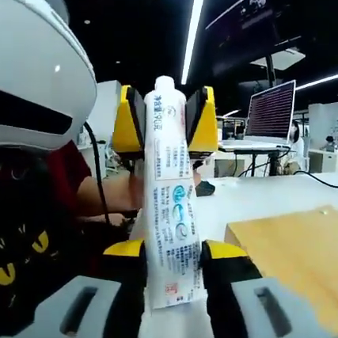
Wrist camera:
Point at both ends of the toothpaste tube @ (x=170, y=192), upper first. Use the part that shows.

(x=164, y=76) and (x=177, y=307)

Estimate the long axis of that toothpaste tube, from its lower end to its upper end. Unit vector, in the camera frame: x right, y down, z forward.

[-0.05, -0.98, 0.17]

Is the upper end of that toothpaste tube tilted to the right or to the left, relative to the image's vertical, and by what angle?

3 degrees left

